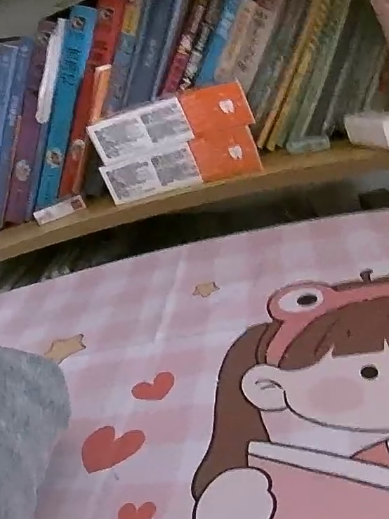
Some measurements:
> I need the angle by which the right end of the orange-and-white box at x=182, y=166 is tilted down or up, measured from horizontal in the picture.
Up by 16°.
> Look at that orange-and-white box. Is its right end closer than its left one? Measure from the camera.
Yes.
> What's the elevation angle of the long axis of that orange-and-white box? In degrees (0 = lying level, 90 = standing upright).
0°.
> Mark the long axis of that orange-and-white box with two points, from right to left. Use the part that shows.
x=256, y=147 and x=107, y=189
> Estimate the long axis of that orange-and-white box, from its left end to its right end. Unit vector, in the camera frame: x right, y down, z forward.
[0.95, -0.24, -0.20]
